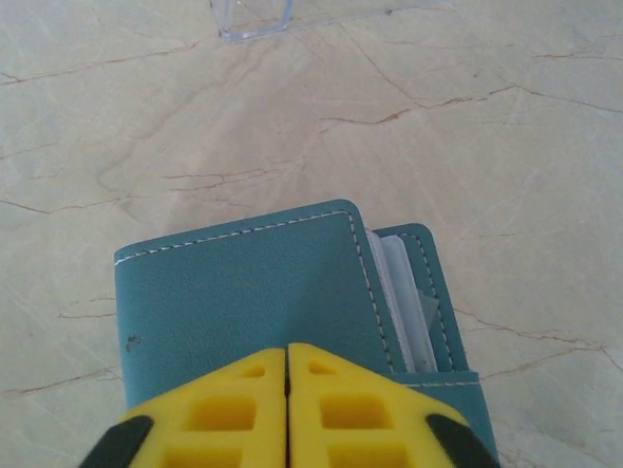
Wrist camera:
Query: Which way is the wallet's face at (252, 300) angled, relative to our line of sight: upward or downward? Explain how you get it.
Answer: Normal (right, down, forward): x=0.07, y=-0.30, z=-0.95
Result: Upward
